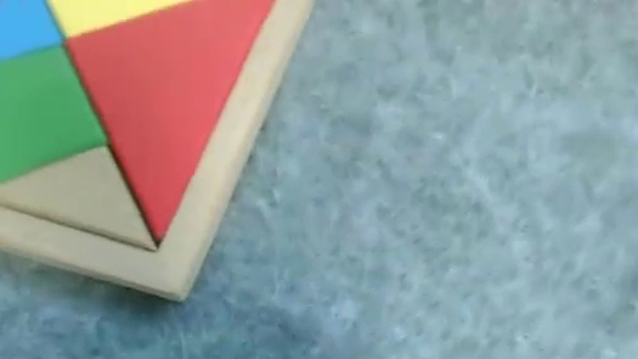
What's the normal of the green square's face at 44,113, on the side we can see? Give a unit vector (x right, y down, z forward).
[0.04, -0.45, -0.89]
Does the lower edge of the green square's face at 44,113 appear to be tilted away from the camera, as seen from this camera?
no
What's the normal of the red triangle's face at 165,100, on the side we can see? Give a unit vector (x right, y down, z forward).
[0.03, -0.46, -0.89]
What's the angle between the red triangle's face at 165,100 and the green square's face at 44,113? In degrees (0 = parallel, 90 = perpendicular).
1°
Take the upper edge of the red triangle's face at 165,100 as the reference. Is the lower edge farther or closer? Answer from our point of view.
closer
